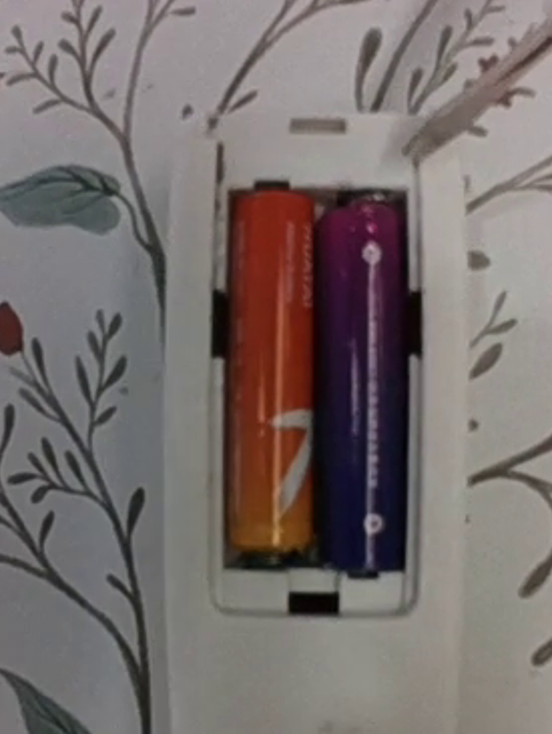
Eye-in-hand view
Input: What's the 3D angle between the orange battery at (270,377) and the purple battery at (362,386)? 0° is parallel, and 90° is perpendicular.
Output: 1°
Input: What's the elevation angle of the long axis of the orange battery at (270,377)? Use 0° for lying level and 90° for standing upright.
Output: 2°
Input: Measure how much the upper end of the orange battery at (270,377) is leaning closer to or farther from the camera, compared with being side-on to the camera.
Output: farther by 5°
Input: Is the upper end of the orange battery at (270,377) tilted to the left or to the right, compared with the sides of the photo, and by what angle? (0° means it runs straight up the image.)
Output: 0°
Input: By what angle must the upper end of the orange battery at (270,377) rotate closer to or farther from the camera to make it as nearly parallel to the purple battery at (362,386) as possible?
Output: 0°
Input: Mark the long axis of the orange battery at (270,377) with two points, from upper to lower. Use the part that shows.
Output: (271,191) and (270,564)
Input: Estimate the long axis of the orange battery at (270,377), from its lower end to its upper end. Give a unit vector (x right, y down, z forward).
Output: x=0.00, y=-1.00, z=0.09
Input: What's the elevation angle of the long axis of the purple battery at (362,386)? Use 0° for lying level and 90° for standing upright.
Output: 2°
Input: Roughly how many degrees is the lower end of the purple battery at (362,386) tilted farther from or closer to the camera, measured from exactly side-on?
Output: closer by 4°
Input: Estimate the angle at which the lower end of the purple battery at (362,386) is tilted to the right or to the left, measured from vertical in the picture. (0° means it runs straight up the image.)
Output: right by 1°
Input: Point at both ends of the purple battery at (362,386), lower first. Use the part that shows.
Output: (363,574) and (358,197)
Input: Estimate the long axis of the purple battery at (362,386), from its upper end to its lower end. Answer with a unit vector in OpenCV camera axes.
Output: x=0.01, y=1.00, z=-0.09
